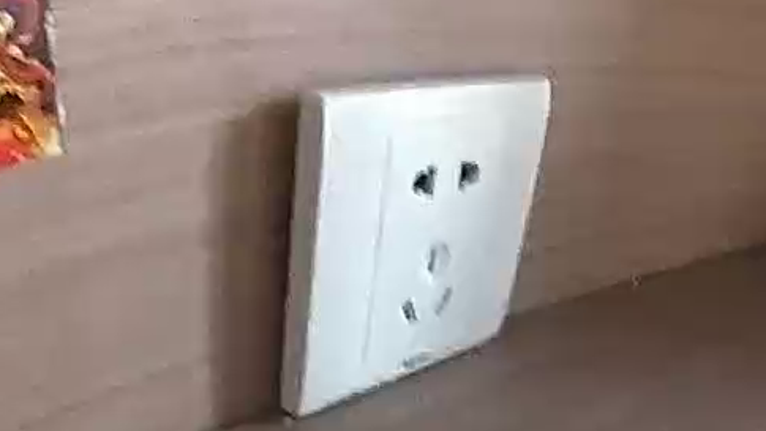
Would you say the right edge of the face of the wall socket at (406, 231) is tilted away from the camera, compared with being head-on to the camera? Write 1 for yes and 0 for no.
1
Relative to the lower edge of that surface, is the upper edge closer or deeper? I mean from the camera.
closer
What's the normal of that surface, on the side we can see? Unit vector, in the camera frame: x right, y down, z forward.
x=0.72, y=0.29, z=-0.63
